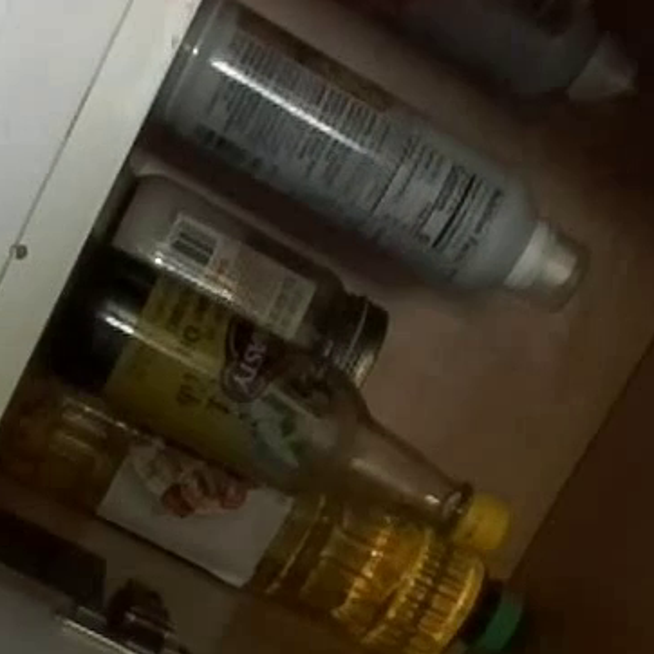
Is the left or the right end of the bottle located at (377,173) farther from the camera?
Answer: right
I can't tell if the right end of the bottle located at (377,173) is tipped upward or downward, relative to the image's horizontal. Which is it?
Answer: down
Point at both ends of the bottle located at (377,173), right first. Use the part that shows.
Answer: (573,288) and (175,55)
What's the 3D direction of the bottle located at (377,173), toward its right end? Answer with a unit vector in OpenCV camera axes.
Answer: [0.87, 0.47, 0.16]
